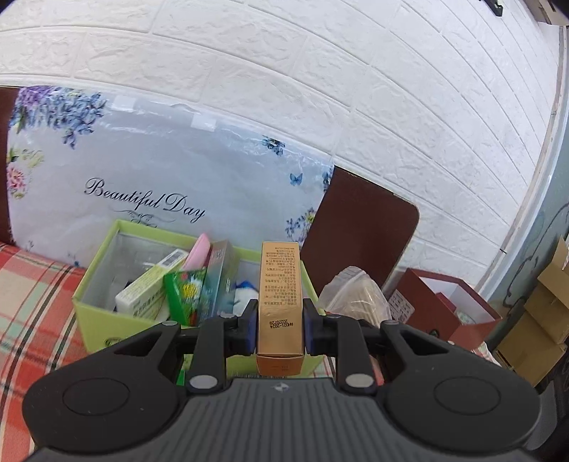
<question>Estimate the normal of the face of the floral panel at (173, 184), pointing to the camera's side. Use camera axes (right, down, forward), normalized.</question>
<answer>(0.25, 0.45, -0.86)</answer>
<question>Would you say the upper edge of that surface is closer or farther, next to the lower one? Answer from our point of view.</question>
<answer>closer</answer>
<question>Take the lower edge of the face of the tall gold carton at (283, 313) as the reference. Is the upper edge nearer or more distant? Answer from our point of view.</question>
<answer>more distant</answer>
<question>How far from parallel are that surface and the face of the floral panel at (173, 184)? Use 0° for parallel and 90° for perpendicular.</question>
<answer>79°</answer>
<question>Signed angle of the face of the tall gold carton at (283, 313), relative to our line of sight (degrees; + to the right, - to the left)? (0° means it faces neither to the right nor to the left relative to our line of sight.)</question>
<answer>1</answer>
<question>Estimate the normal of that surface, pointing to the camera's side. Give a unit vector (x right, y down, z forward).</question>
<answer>(0.01, -0.78, -0.63)</answer>
